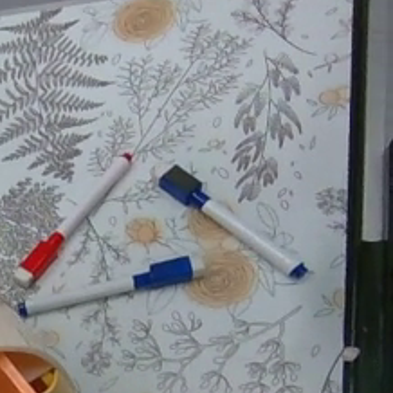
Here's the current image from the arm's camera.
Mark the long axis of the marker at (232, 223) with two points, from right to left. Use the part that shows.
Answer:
(303, 276) and (164, 173)
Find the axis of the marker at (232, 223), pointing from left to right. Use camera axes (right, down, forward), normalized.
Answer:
[0.73, 0.61, -0.32]
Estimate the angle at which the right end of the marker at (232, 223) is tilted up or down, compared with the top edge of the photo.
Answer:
down by 37°
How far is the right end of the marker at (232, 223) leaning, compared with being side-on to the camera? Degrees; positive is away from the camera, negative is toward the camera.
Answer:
-16
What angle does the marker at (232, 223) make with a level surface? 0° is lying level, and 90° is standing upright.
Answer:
2°
